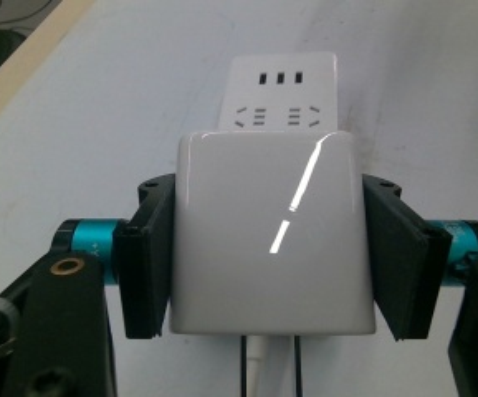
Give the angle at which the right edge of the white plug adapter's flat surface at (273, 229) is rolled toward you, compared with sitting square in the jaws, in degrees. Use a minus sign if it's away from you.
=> 2
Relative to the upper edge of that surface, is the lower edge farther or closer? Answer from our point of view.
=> Closer.
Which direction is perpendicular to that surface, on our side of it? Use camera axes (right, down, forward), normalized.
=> (-0.02, -0.28, -0.96)
